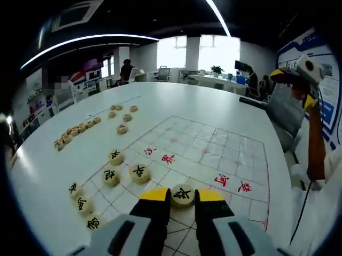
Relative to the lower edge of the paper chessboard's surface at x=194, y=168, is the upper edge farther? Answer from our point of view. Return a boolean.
True
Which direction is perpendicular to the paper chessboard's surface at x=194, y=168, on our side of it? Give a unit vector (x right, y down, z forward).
[-0.01, -0.86, -0.50]
